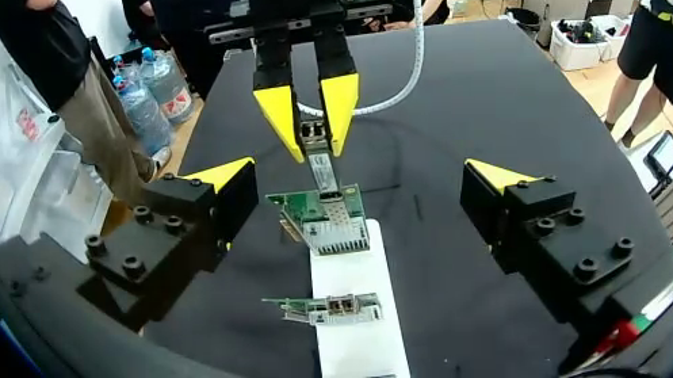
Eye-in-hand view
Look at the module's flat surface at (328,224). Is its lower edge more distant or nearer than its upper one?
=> more distant
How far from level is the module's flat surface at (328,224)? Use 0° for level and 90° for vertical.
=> 89 degrees
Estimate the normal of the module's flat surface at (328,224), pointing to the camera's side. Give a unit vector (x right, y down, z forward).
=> x=0.10, y=0.85, z=-0.52
